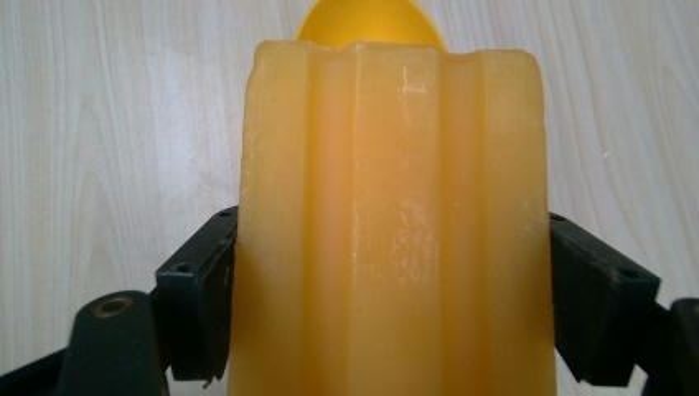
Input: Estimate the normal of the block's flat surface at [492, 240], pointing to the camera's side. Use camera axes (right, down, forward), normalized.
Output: [0.01, -0.09, -1.00]
